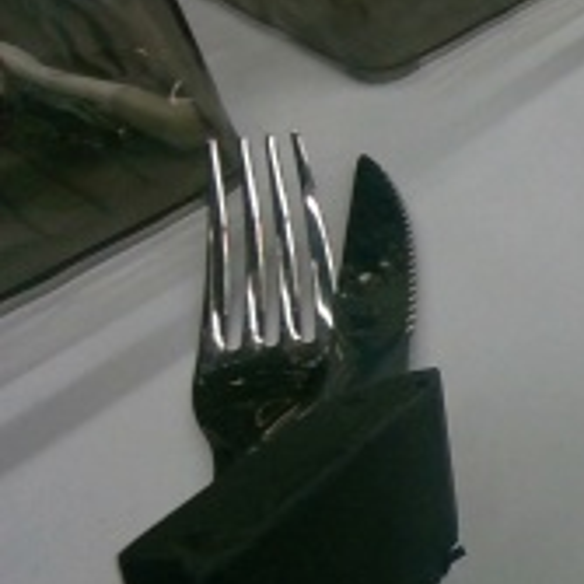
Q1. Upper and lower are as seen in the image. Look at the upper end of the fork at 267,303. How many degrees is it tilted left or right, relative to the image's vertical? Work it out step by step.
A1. Ends: upper 298,134; lower 235,474
Result: 11 degrees right

